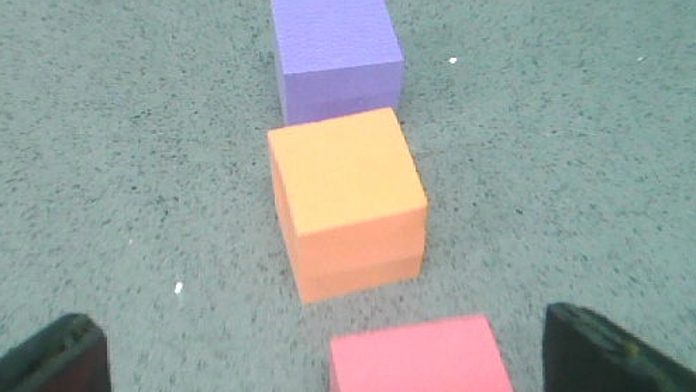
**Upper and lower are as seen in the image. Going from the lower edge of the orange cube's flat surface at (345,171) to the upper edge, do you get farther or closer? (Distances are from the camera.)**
farther

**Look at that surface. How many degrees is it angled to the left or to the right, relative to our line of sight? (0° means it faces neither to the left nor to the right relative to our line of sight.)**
0°

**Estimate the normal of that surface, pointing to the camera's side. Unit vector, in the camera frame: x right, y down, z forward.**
(0.00, -0.59, -0.81)

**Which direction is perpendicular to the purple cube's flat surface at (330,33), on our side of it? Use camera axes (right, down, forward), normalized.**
(0.02, -0.59, -0.81)

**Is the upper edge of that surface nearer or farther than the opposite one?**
farther

